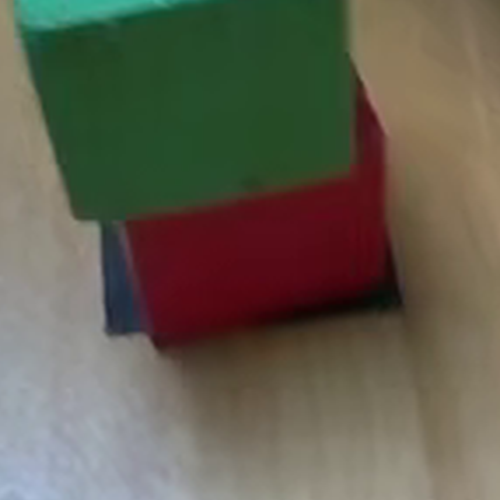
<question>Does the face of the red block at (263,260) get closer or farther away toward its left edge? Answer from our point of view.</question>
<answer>closer</answer>
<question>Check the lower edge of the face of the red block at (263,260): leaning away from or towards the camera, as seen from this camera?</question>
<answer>away</answer>
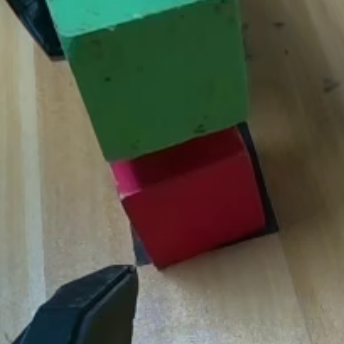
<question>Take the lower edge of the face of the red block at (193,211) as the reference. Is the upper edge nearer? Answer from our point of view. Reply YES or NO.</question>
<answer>YES</answer>
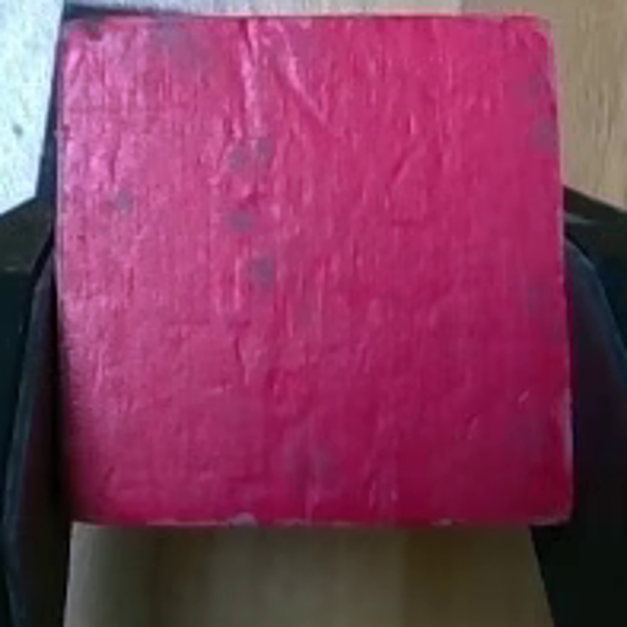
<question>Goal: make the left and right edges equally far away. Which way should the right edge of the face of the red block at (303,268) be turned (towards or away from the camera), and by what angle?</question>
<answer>turn it towards the camera by 5 degrees</answer>
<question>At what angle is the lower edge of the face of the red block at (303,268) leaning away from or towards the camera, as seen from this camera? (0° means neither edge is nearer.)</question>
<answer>towards by 4 degrees</answer>
